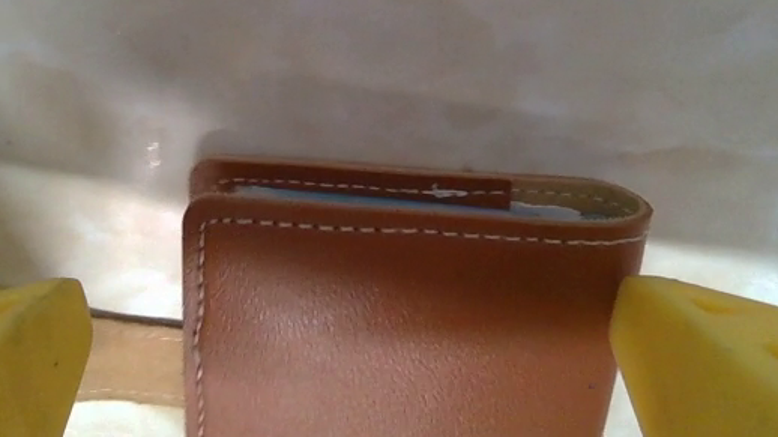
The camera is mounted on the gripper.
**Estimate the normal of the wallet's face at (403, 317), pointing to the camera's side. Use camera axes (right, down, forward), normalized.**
[0.01, 0.51, -0.86]

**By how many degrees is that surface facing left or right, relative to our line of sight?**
right by 2°

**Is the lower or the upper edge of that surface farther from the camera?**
lower

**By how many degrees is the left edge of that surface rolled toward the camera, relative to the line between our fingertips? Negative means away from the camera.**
-3

